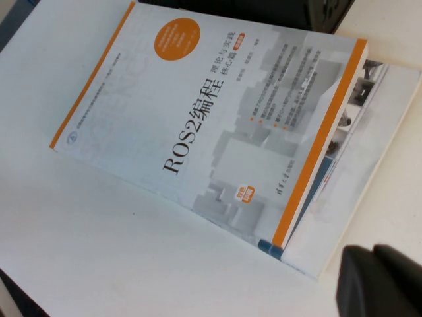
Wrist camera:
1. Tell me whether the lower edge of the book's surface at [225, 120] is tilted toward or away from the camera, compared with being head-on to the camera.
toward the camera
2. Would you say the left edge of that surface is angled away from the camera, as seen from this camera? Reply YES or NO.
YES
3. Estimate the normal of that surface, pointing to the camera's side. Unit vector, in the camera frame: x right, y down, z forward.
x=-0.32, y=-0.35, z=-0.88
